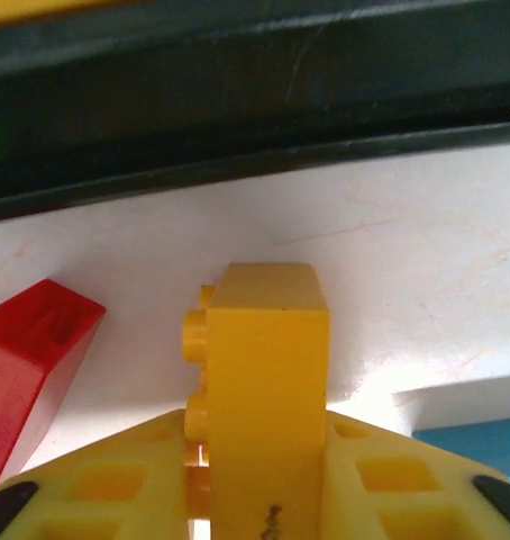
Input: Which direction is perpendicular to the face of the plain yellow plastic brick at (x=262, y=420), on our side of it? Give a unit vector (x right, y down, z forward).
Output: x=-0.03, y=0.16, z=-0.99
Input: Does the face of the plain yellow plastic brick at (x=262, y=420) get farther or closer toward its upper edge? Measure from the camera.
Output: closer
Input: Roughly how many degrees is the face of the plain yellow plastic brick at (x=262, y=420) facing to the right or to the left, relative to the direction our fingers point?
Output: to the left by 2 degrees
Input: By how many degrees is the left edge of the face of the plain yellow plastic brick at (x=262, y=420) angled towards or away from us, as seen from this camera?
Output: away from us by 1 degree
